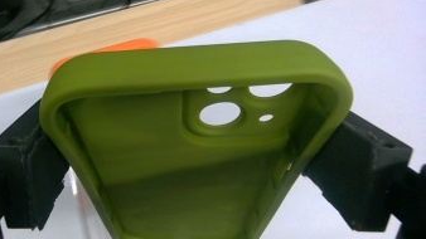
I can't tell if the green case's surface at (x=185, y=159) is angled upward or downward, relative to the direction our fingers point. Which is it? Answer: downward
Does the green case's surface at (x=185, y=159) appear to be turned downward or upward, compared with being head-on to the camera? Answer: downward
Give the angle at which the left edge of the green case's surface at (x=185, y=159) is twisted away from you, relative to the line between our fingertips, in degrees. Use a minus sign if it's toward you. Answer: -3
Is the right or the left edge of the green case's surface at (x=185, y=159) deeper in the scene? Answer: the right edge
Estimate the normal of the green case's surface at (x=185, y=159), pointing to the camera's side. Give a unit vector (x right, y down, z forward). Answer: x=0.19, y=0.70, z=-0.68
